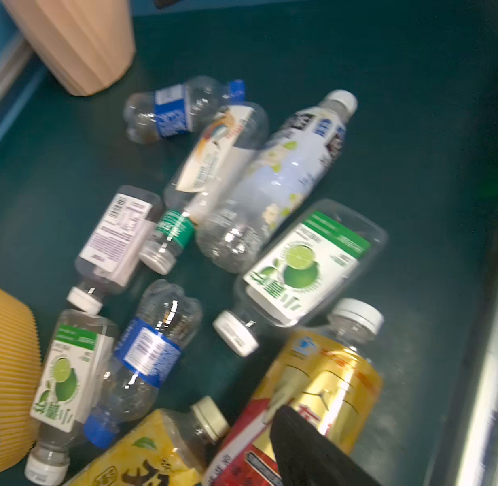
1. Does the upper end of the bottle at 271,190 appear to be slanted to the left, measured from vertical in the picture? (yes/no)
No.
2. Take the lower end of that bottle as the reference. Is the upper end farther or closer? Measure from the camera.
Farther.
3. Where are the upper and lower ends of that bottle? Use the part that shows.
349,92 and 213,262
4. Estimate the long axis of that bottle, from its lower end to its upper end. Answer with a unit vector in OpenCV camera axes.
[0.57, -0.73, 0.37]
